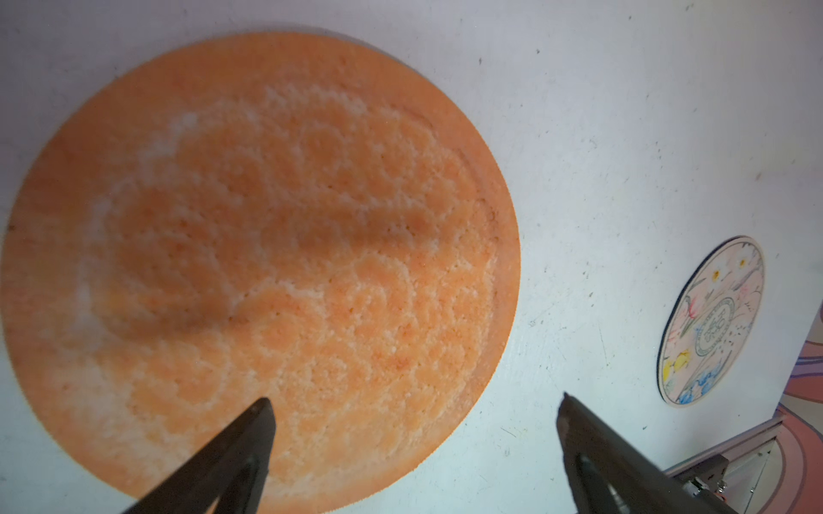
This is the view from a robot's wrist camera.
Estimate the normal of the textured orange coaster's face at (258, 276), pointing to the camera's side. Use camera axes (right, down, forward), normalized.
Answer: [0.38, 0.26, -0.89]
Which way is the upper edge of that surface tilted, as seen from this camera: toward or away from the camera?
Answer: toward
